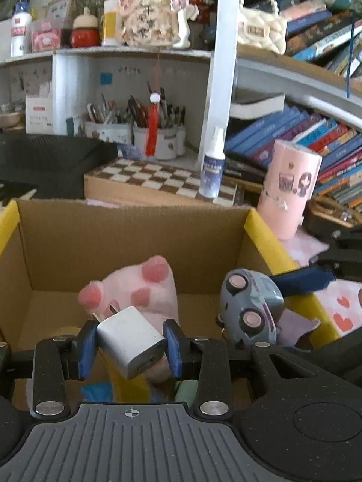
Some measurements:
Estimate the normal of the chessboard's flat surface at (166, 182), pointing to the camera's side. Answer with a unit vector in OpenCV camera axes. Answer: (0.15, -0.83, -0.54)
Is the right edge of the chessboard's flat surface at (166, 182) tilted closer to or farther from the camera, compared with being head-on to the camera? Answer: farther
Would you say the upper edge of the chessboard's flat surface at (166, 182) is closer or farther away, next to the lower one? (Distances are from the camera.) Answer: farther away
